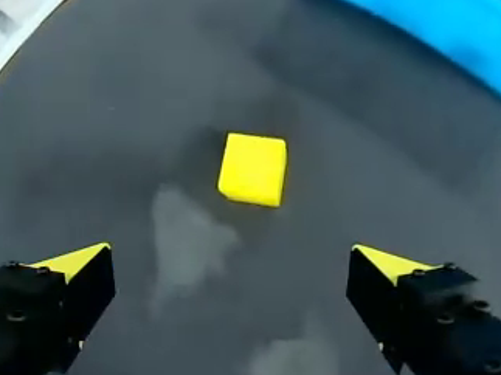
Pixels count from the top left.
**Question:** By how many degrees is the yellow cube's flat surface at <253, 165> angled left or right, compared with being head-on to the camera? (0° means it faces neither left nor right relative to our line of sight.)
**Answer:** 5° left

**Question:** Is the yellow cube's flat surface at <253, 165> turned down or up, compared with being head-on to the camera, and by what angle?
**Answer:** 14° up

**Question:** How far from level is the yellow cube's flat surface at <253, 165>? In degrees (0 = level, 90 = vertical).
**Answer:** 2°

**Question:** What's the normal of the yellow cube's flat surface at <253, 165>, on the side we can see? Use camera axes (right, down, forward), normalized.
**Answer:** (-0.09, -0.18, -0.98)

